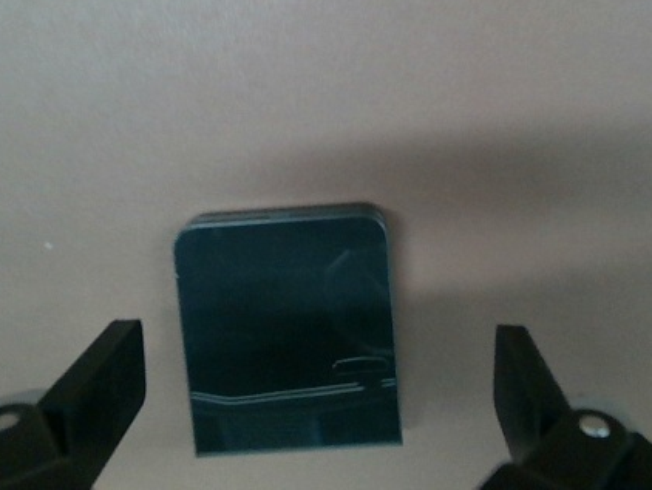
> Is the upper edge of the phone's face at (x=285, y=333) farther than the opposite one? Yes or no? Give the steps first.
Normal (right, down, forward): (-0.06, 0.28, -0.96)
Result: no
